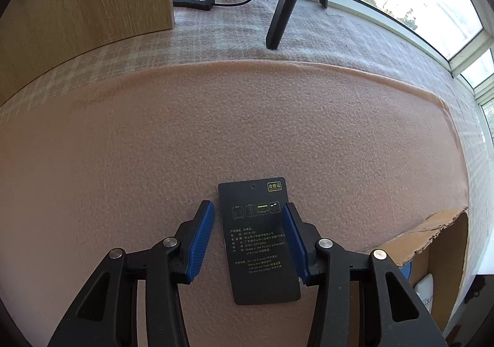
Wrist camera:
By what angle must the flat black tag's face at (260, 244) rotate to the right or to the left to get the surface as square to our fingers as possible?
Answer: turn it left by 7°
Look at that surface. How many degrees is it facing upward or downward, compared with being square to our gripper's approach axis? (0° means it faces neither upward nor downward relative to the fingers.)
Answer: up by 31°
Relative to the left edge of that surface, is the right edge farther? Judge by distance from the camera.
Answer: yep
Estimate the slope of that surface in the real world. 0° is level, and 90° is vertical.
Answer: 2°
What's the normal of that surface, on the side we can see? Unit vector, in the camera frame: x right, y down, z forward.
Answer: [0.11, -0.17, -0.98]
